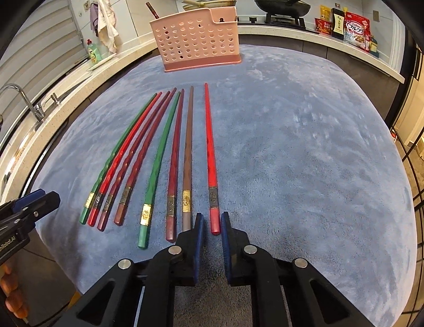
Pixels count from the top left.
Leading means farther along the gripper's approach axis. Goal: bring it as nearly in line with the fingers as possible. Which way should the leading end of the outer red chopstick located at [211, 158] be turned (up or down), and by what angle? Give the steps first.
Ends: upper [206, 82]; lower [215, 235]
Axis, lower to upper (right, down, forward): [-0.05, -0.79, 0.61]
Fingers: [0.00, -0.17, 0.99]
Result: Turn it 43° down.

